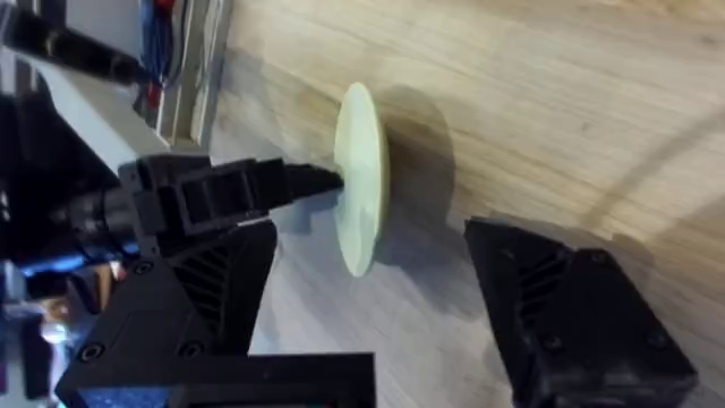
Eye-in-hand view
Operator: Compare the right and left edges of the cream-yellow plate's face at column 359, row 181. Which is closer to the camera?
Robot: right
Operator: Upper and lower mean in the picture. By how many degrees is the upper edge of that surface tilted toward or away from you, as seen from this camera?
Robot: away by 3 degrees
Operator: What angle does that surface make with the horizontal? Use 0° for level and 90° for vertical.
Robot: 30 degrees
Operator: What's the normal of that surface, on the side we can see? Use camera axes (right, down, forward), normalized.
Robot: (-0.97, 0.00, -0.24)
